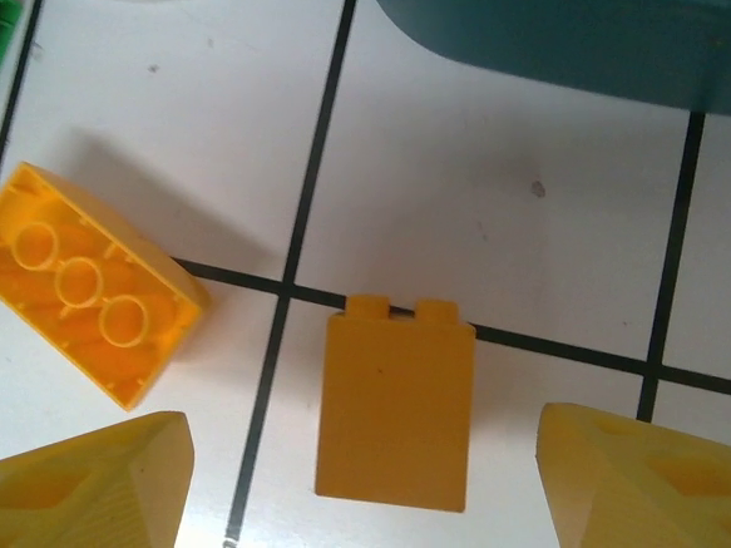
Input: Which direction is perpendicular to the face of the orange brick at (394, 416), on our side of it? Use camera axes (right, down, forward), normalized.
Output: (-0.09, -0.03, -1.00)
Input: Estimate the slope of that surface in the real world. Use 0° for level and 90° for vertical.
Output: 1°
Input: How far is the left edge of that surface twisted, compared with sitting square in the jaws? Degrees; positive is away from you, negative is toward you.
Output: 6
